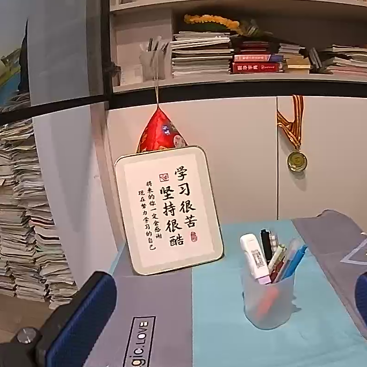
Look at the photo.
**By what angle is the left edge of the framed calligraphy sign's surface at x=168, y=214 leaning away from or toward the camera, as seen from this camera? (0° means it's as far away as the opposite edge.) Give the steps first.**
Normal (right, down, forward): (0.12, -0.13, -0.98)
Result: 4 degrees toward.

